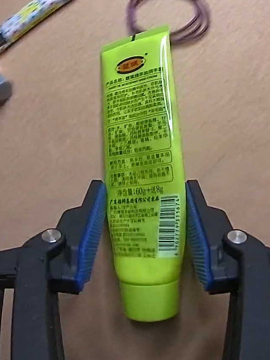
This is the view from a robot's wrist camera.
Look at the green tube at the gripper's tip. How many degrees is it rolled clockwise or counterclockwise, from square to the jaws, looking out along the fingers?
counterclockwise by 3 degrees
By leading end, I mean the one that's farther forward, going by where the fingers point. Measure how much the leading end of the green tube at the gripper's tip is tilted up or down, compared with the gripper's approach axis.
up by 57 degrees
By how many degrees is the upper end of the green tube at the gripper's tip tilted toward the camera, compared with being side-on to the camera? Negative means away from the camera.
-8
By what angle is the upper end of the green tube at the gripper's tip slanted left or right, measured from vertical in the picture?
left by 3 degrees
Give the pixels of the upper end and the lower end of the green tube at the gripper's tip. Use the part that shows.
[136, 27] and [150, 321]
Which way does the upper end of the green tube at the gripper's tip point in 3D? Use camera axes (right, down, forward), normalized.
x=-0.04, y=-1.00, z=0.09
